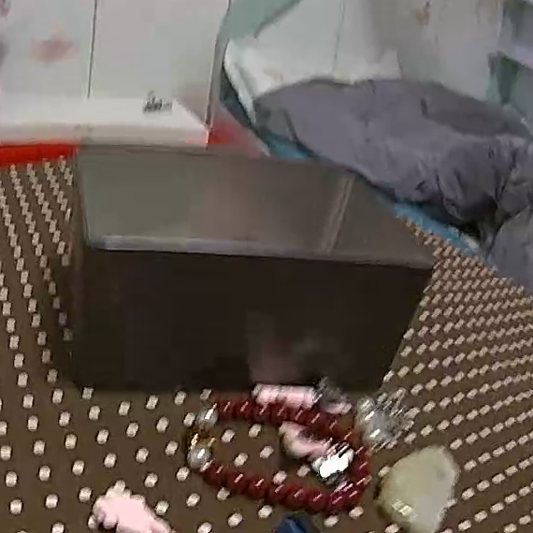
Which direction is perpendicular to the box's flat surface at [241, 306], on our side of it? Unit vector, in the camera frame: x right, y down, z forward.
x=0.30, y=0.53, z=-0.79
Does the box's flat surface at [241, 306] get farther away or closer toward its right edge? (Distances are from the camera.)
Farther away
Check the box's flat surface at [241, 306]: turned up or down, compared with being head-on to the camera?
Down
